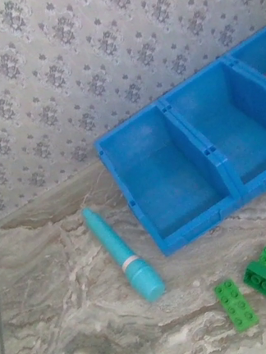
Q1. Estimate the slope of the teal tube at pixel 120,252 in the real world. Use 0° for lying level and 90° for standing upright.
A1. 6 degrees.

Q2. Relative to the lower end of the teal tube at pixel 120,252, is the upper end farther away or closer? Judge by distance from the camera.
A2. Farther away.

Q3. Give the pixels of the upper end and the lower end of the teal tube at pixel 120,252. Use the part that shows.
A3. 83,210 and 159,297

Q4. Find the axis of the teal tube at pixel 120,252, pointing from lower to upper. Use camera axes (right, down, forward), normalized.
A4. (-0.56, -0.44, 0.70)

